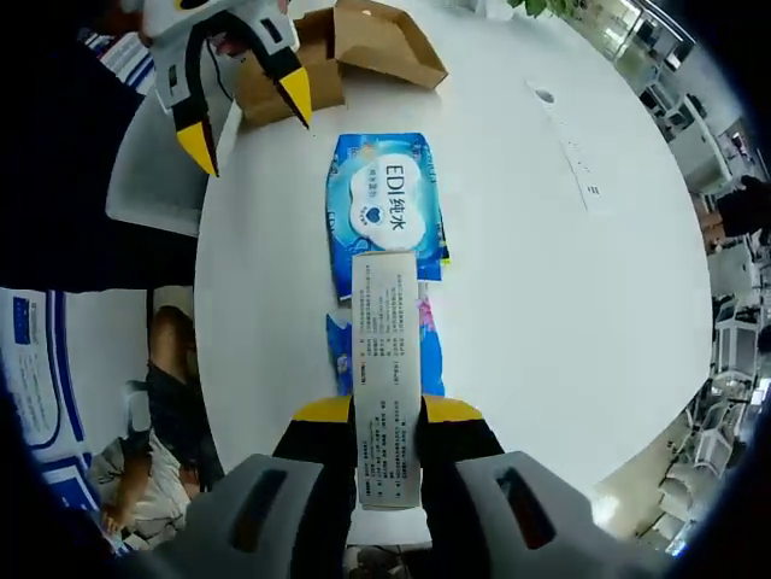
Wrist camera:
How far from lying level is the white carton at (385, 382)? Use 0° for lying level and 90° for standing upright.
7 deg
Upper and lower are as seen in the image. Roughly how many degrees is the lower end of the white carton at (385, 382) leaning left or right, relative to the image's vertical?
right by 1 deg
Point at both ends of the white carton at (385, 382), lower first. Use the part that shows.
(387, 509) and (383, 252)
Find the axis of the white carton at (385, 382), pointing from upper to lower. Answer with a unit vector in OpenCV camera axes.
(0.01, 0.97, -0.25)
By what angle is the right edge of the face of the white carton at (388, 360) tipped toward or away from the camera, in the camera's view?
toward by 6 deg
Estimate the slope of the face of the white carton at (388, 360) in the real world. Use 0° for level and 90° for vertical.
8 deg
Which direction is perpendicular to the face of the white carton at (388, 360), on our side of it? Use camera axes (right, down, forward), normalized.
(-0.11, -0.25, -0.96)
